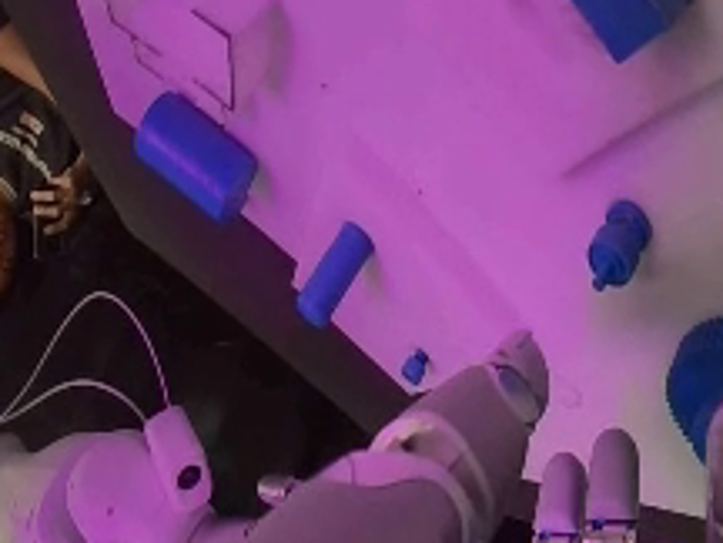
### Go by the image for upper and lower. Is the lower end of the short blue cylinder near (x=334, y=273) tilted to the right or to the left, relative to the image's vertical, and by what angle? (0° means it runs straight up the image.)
Left by 33 degrees

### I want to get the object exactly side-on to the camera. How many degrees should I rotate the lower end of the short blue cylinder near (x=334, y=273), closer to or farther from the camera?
Turn it farther from the camera by 17 degrees

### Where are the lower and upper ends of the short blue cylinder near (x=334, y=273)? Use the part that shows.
(x=306, y=318) and (x=363, y=230)

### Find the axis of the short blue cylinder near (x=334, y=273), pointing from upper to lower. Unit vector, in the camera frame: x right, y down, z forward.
x=-0.59, y=0.74, z=-0.33

